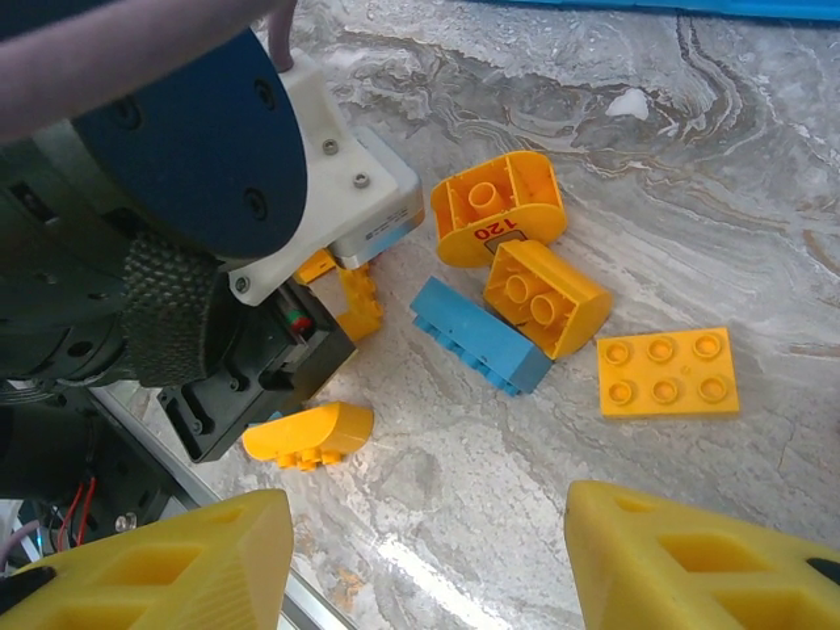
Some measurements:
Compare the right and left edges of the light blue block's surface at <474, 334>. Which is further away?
Left
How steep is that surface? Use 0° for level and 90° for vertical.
1 degree
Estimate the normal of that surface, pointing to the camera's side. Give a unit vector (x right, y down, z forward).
x=-0.48, y=-0.31, z=-0.82
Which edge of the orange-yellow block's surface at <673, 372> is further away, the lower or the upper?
Upper
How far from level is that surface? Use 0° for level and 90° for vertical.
1 degree
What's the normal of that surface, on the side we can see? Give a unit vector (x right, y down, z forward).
x=-0.47, y=-0.35, z=-0.81
